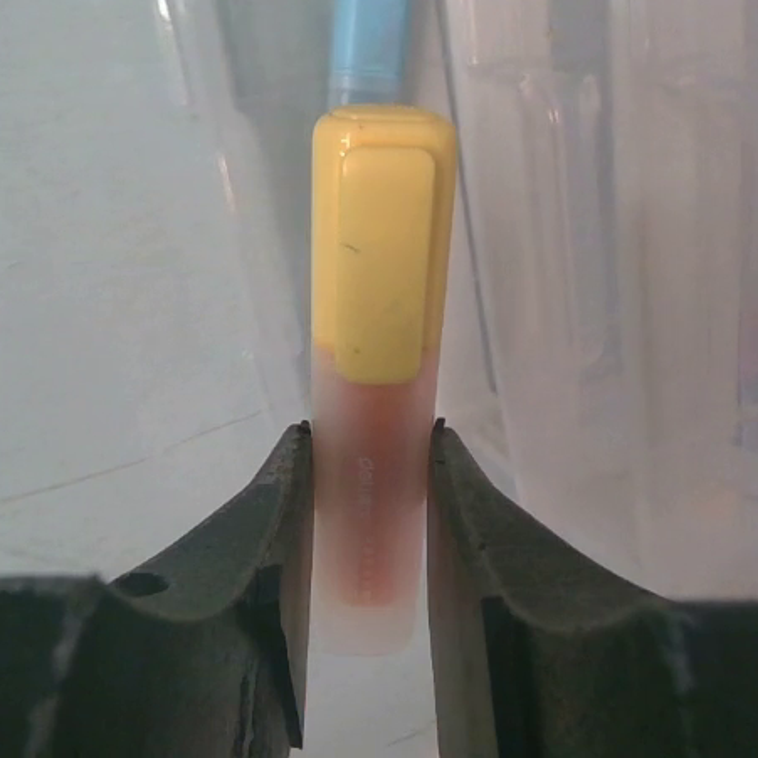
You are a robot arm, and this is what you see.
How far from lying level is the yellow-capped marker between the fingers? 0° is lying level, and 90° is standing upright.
5 degrees
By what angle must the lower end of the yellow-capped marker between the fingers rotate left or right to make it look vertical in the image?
turn it 2 degrees right
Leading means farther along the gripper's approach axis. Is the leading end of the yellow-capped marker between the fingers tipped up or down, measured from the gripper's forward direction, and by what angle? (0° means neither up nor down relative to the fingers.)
64 degrees up
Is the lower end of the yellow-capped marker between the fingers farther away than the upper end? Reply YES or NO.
YES
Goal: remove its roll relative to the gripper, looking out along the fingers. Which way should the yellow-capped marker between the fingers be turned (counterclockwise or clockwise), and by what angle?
turn it 2 degrees counterclockwise
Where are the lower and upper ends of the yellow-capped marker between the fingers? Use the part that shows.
(364, 650) and (385, 105)
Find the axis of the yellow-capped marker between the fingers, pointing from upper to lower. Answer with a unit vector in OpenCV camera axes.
(-0.04, 0.89, 0.46)
